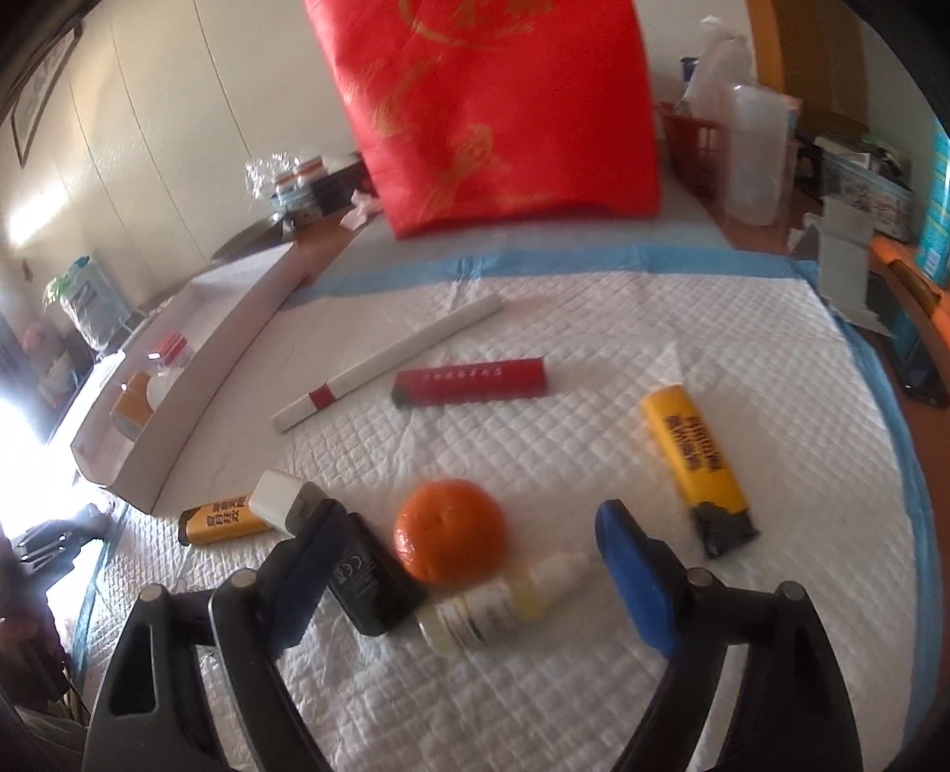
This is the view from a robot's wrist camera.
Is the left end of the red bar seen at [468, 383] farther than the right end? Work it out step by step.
Ends: left [391, 393]; right [546, 374]
Axis, right to left (right, down, forward): [-0.98, 0.11, 0.18]
Result: yes
